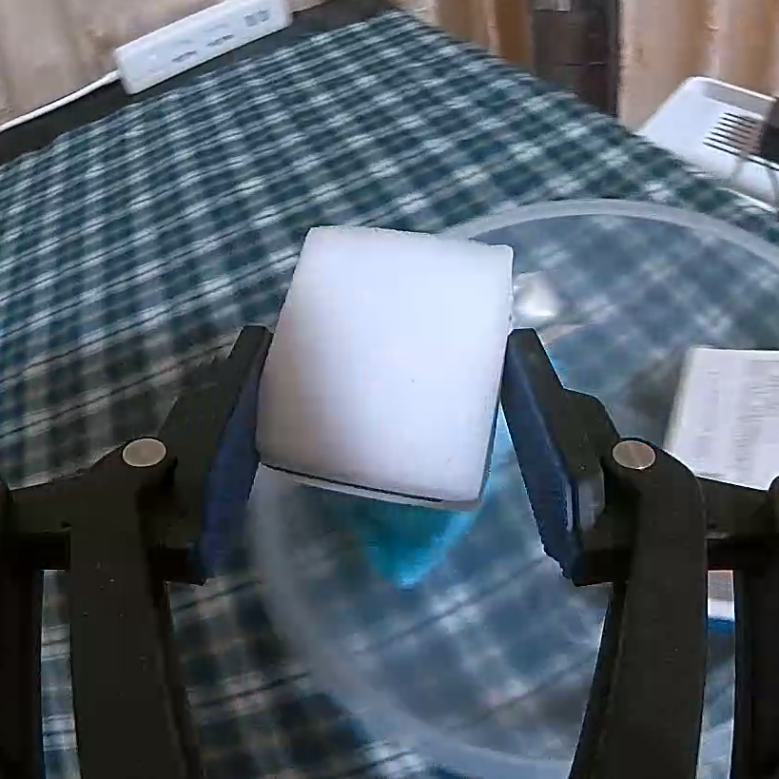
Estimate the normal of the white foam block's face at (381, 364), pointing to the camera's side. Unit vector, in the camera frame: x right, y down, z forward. (-0.10, -0.28, -0.95)
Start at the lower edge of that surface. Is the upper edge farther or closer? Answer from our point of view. Farther.
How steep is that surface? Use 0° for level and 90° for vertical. 17°.
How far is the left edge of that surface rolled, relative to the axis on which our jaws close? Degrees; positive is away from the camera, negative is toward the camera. 6
